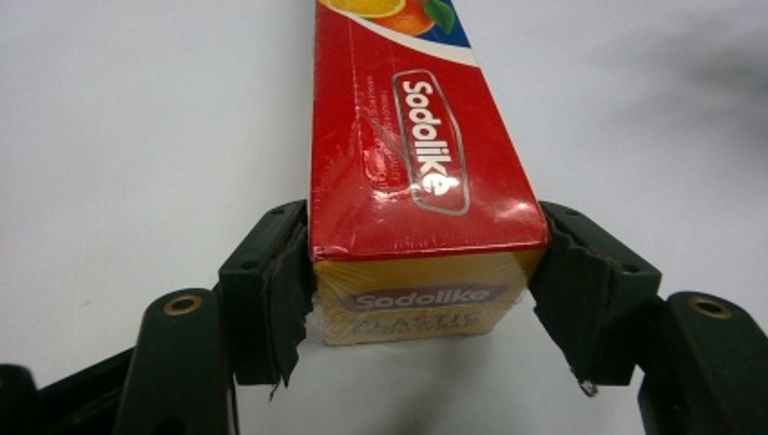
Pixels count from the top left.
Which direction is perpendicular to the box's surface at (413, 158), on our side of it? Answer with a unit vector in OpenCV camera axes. (0.04, -0.55, -0.84)
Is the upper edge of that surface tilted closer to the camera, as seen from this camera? No.
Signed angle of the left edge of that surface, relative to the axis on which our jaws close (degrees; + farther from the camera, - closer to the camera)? -2
